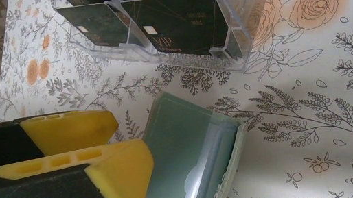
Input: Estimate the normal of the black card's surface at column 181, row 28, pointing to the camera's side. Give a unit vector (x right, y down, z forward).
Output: (-0.47, 0.82, -0.33)
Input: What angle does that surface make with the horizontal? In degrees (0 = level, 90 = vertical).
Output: 68 degrees
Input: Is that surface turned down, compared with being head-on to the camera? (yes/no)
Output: yes
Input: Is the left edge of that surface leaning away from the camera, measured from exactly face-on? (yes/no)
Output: yes
